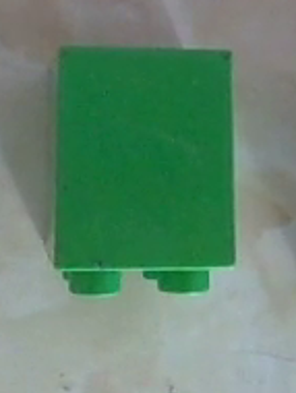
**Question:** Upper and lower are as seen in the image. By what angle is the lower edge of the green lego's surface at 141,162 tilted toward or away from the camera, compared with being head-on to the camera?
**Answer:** 0°

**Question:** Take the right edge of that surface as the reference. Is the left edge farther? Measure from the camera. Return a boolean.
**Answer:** False

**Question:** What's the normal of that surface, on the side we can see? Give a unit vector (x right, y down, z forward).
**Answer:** x=0.15, y=0.04, z=-0.99

